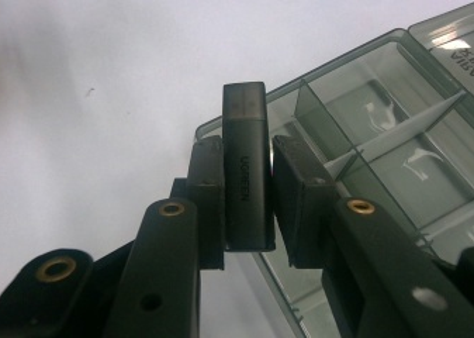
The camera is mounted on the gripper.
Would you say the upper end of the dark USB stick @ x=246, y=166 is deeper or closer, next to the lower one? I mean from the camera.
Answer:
Deeper.
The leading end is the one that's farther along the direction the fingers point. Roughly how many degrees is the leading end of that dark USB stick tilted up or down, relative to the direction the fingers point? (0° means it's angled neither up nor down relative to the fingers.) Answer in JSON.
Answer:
{"direction": "up", "degrees": 58}
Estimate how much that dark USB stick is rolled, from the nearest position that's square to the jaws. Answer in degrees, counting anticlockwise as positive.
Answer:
1
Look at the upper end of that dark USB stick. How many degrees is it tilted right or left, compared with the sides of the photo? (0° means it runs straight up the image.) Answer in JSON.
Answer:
{"direction": "left", "degrees": 2}
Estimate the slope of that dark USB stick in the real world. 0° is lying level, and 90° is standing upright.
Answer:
7°.
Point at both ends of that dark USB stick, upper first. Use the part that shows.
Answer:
x=243, y=83 and x=249, y=250
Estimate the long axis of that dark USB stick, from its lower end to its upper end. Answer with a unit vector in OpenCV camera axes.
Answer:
(-0.03, -0.97, 0.24)
